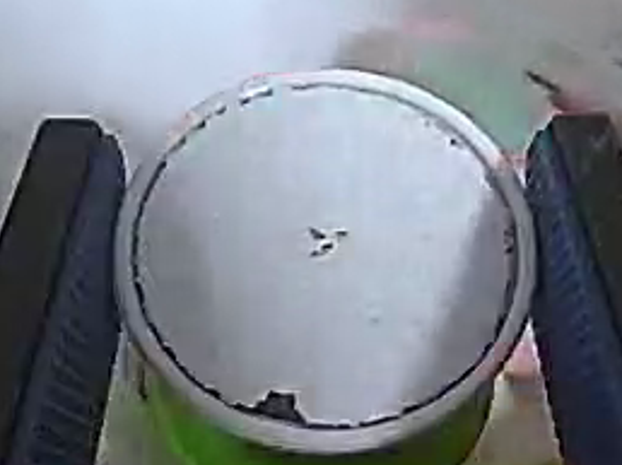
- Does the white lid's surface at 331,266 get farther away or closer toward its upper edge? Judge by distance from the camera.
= farther away
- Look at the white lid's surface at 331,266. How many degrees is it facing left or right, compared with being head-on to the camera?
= 3 degrees right
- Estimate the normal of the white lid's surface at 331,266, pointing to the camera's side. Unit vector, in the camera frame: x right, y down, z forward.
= (0.03, -0.33, -0.94)
